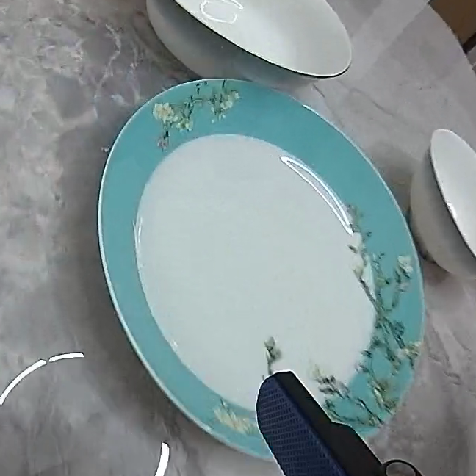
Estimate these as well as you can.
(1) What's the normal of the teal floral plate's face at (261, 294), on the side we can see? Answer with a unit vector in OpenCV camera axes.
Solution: (0.52, -0.38, -0.76)
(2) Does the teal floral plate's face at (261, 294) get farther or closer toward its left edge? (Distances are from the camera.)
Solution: Closer
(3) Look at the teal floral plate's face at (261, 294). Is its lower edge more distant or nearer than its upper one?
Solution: Nearer
